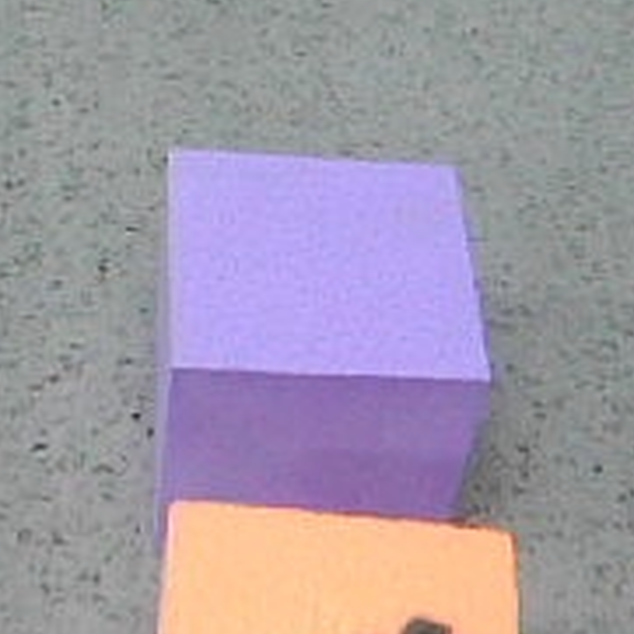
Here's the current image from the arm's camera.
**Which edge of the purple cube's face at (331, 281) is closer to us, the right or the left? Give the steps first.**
Normal (right, down, forward): (0.11, -0.68, -0.73)
Result: left

